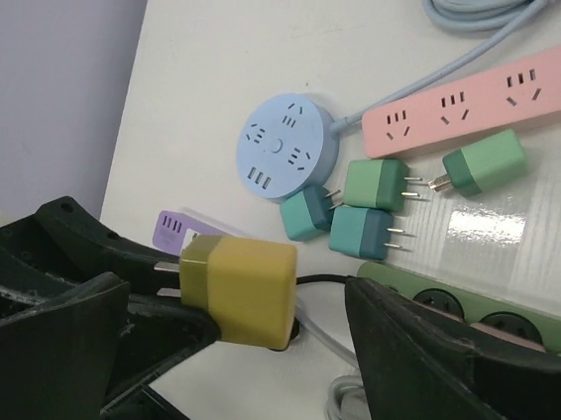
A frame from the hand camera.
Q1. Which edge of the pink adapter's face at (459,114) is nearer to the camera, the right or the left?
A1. right

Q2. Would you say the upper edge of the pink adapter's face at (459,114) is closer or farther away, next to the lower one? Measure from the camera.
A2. farther away

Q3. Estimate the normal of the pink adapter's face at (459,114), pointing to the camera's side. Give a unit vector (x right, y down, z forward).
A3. [-0.59, -0.15, -0.80]

